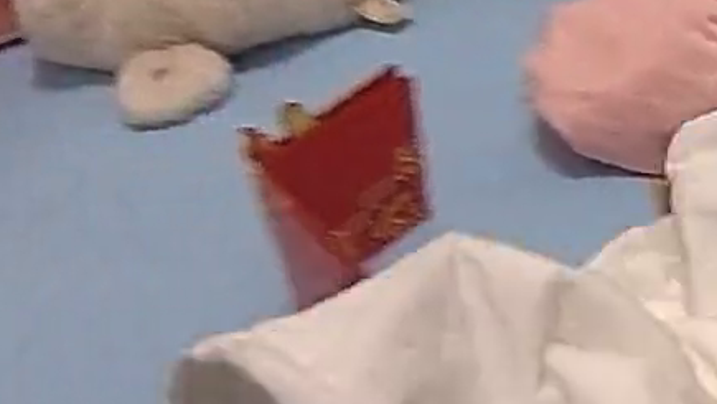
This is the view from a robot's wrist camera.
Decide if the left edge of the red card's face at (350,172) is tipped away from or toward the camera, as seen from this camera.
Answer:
Toward the camera.
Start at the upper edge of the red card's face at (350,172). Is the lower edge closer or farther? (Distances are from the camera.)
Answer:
Farther.
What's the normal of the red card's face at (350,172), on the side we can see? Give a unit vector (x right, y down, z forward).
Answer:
(0.62, 0.43, -0.66)
